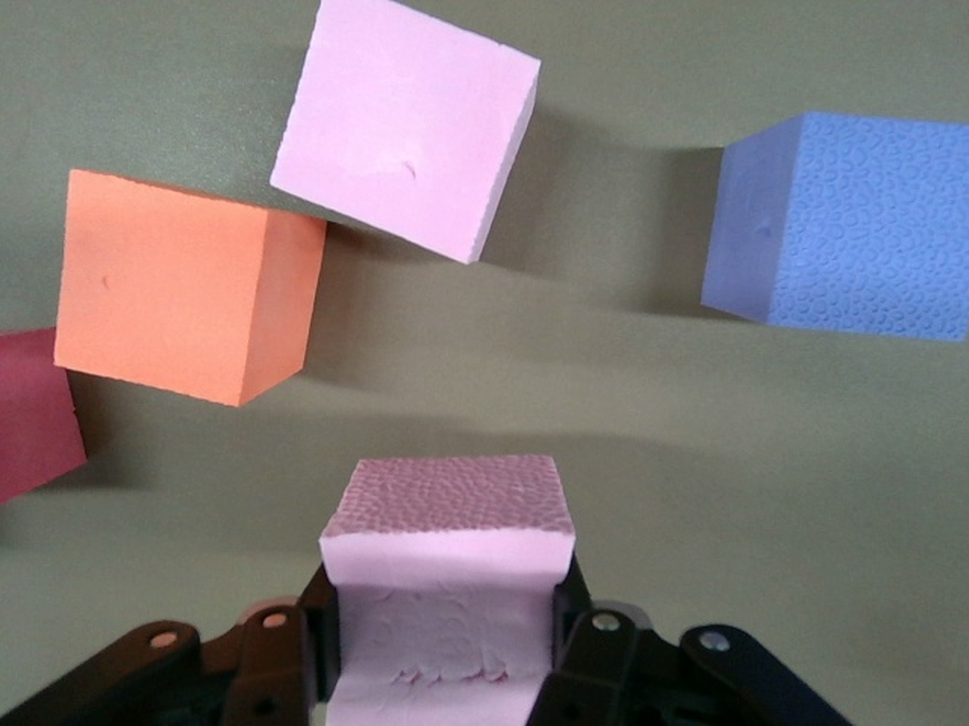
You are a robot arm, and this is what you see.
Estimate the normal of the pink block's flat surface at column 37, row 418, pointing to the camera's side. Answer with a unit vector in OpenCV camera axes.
x=0.99, y=-0.08, z=-0.08

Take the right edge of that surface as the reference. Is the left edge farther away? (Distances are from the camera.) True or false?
false

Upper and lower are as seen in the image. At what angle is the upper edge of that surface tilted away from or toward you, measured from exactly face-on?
away by 4°

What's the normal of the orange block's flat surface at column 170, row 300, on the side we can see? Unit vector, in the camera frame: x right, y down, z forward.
x=-0.03, y=0.18, z=-0.98

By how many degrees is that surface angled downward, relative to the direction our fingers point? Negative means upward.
6

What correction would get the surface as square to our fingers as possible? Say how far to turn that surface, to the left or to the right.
turn it right by 1°

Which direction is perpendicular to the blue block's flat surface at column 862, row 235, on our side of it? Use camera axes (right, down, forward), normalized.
x=-0.05, y=0.19, z=-0.98

